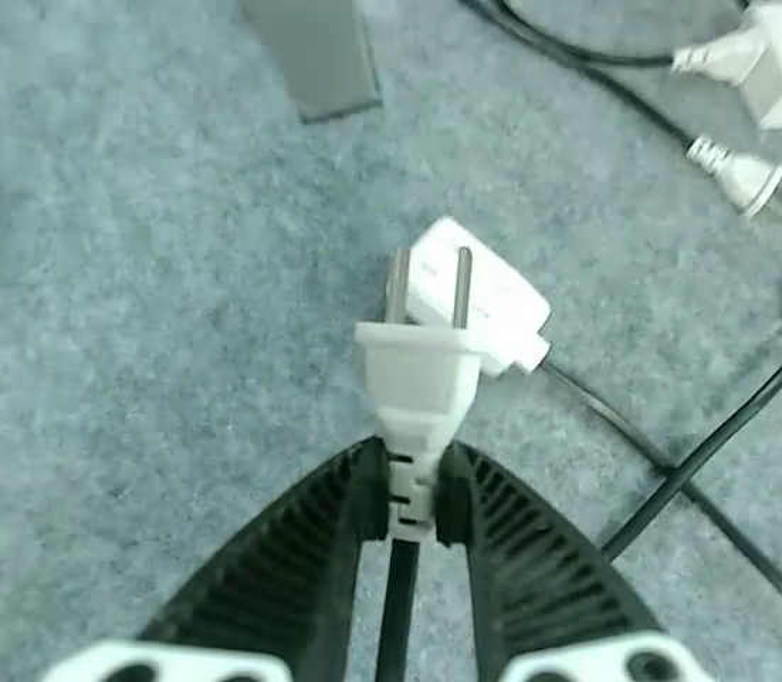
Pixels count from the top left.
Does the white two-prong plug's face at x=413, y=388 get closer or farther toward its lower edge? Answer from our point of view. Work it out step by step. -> Normal (right, down, forward): x=-0.28, y=0.45, z=-0.85
Result: farther
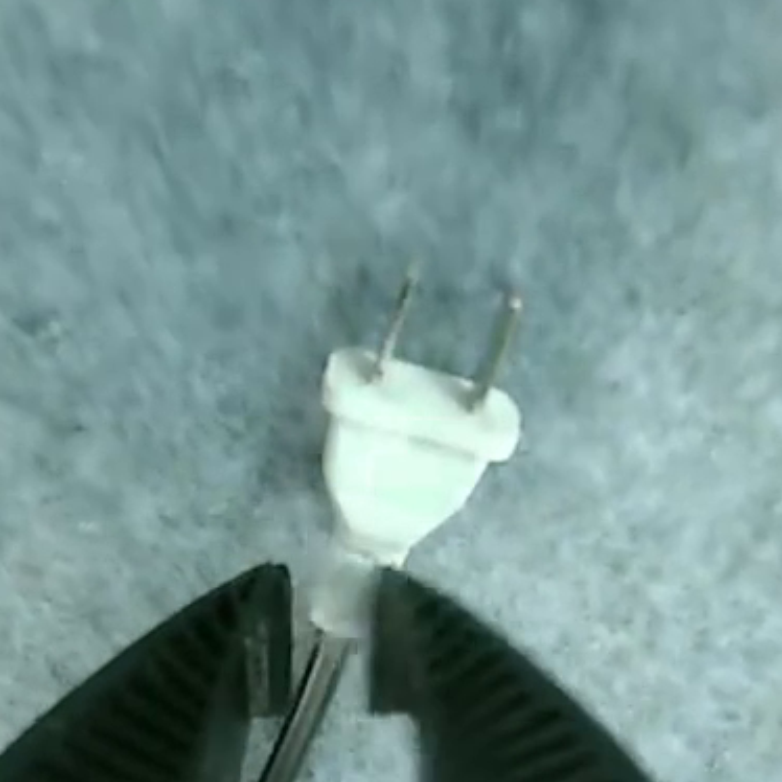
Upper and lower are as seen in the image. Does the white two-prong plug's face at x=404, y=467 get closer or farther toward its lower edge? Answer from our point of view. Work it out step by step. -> Normal (right, down, forward): x=-0.06, y=0.40, z=-0.91
Result: farther
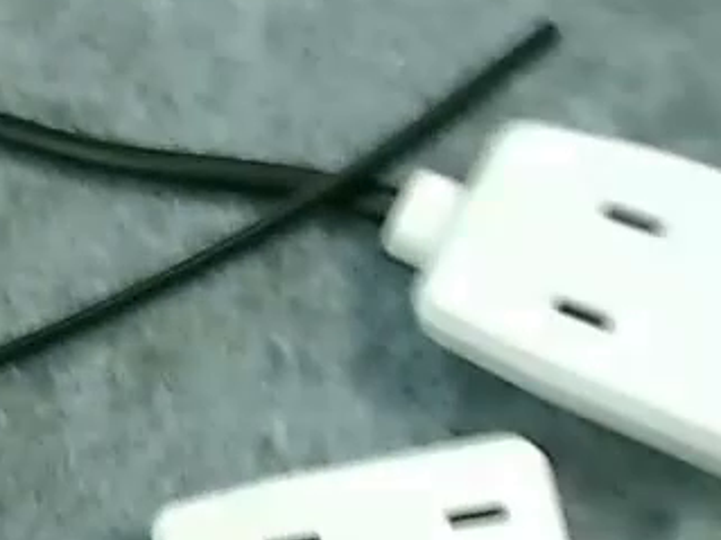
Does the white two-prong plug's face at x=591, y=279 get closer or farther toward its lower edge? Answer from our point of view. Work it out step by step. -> Normal (right, down, forward): x=-0.12, y=-0.21, z=-0.97
Result: closer
